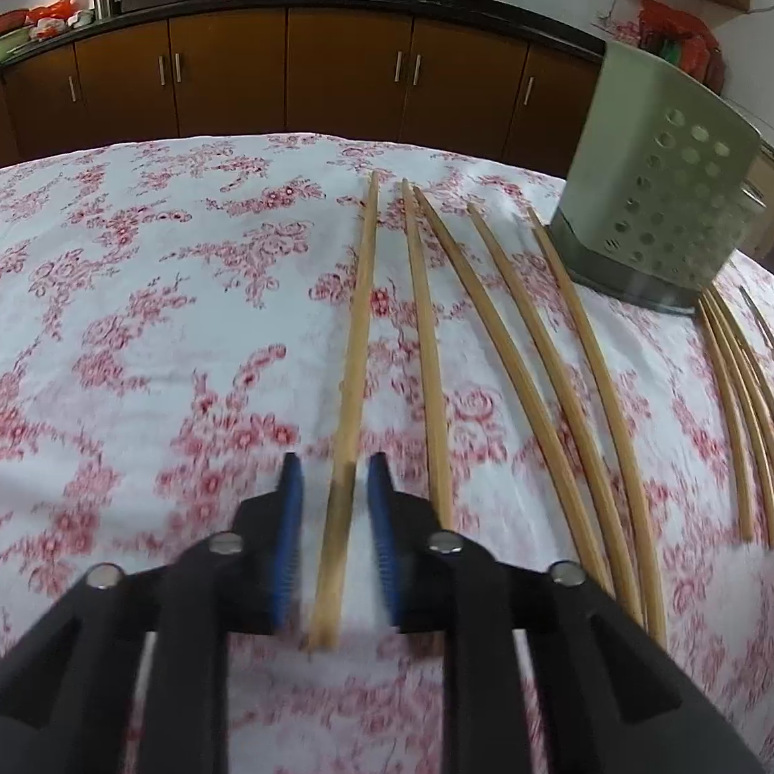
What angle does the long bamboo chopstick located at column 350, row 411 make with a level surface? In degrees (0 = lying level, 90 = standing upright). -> 0 degrees
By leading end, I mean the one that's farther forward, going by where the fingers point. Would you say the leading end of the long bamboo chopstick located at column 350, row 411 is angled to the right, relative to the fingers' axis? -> yep
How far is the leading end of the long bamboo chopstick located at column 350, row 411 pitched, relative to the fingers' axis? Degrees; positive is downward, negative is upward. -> -37
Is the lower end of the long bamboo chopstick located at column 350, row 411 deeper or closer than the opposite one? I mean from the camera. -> closer
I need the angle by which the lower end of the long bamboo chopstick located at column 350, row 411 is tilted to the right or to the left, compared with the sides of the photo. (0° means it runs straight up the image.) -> to the left by 6 degrees
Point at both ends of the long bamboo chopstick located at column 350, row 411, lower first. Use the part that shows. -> column 321, row 648 and column 374, row 171
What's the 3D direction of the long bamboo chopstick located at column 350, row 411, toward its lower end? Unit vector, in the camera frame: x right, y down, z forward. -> (-0.04, 0.81, -0.58)
